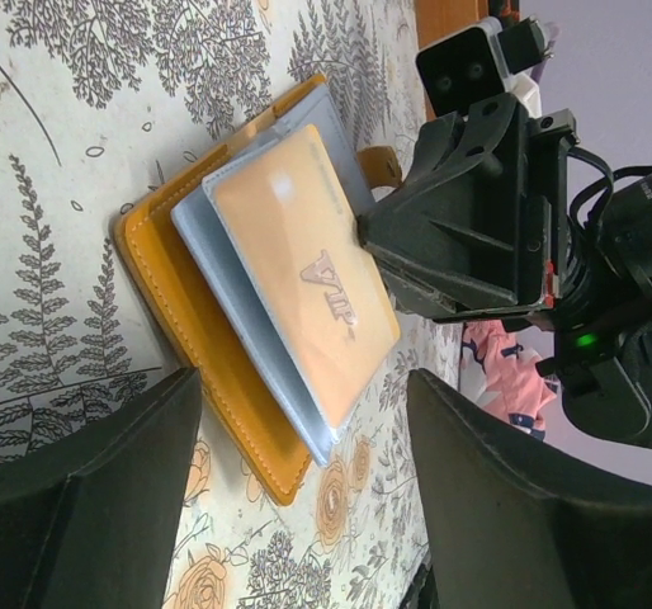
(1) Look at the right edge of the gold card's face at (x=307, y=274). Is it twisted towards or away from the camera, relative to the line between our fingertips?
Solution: Away.
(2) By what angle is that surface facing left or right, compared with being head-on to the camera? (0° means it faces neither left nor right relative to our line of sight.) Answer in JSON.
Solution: {"direction": "right", "degrees": 52}
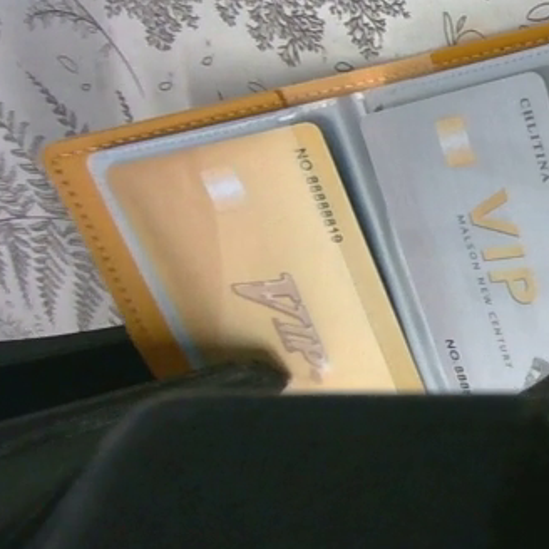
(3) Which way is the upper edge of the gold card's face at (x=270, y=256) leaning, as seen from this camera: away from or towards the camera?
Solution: Towards.
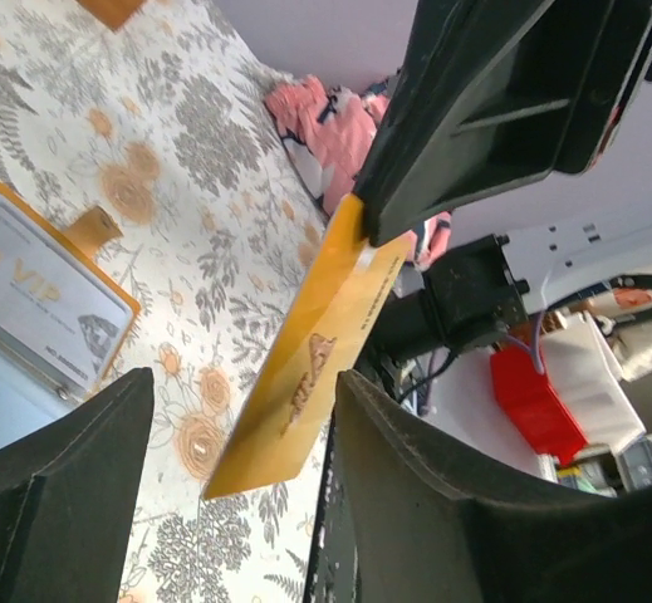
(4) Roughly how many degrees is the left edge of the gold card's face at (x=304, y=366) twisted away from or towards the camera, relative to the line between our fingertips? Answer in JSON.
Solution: {"direction": "towards", "degrees": 44}
